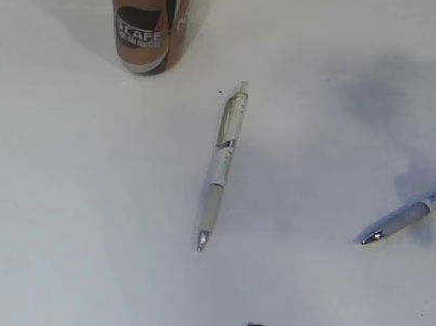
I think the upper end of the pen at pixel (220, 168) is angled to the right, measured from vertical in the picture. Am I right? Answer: yes
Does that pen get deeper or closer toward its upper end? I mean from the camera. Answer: deeper
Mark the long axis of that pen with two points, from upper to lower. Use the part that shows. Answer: (241, 81) and (201, 251)
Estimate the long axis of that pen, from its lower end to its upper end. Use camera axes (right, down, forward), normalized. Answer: (0.20, -0.90, 0.40)
